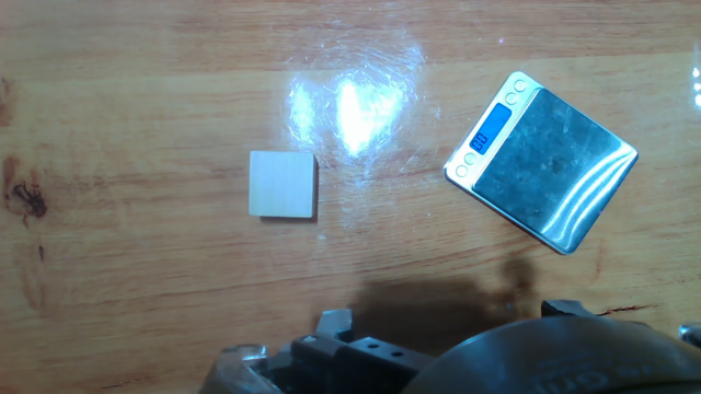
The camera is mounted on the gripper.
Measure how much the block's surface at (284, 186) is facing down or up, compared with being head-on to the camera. 0 degrees
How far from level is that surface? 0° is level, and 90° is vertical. 1 degree
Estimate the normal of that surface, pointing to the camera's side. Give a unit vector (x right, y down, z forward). (-0.03, 0.02, -1.00)
